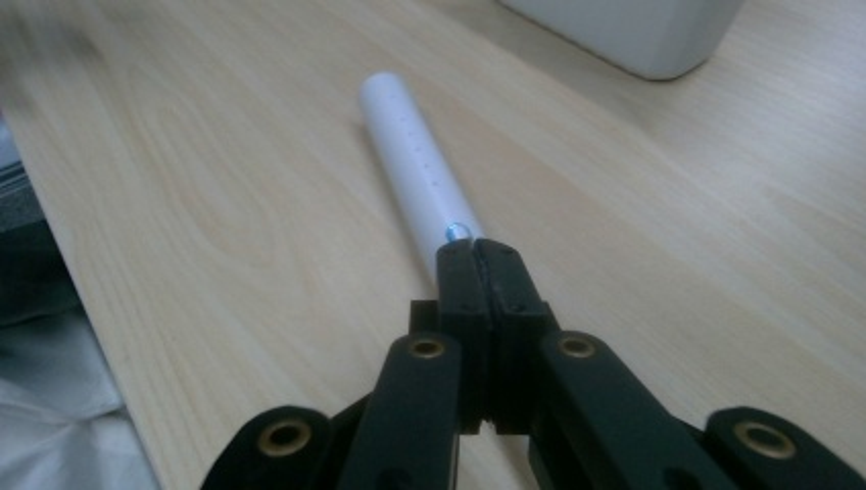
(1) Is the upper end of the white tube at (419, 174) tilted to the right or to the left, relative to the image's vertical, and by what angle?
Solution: 26 degrees to the left
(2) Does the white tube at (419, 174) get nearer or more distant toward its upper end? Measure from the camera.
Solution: more distant
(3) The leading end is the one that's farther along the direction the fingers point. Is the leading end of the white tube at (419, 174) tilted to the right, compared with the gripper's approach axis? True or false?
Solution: false
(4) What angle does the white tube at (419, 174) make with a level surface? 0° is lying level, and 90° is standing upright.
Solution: 0 degrees
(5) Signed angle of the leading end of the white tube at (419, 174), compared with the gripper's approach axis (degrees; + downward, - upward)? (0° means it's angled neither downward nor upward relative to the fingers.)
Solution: -38
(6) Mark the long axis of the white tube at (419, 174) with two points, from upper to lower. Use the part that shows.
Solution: (370, 77) and (464, 266)
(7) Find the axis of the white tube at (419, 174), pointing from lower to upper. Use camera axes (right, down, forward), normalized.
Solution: x=-0.36, y=-0.77, z=0.53
